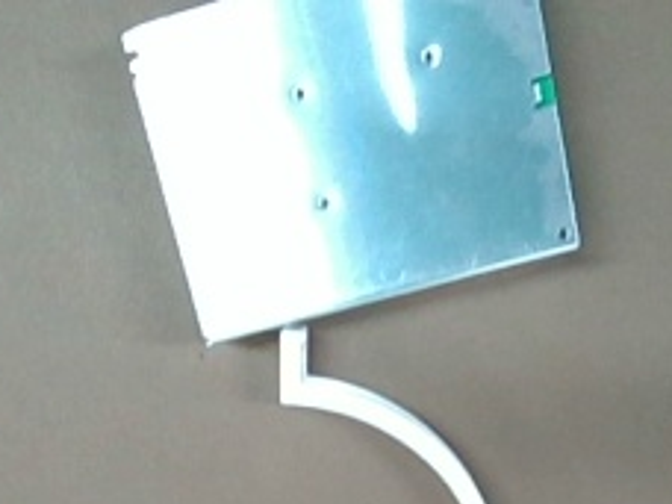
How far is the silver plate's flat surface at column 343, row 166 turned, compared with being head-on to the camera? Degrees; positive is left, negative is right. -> 3
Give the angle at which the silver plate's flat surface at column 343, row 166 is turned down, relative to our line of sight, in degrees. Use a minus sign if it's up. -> -6
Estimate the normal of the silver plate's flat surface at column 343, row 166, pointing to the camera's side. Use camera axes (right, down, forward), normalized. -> (-0.05, -0.04, -1.00)
